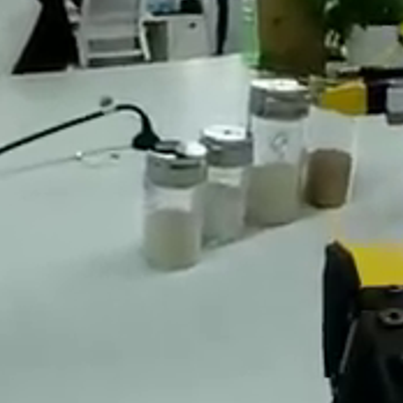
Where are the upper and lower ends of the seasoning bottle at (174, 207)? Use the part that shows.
(176, 144) and (170, 270)
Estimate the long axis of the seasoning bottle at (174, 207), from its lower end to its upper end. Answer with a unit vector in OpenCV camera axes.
[0.04, -0.90, -0.43]
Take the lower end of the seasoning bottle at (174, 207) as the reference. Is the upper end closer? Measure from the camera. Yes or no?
Yes
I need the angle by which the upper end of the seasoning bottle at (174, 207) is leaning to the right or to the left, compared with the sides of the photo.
To the right by 2°
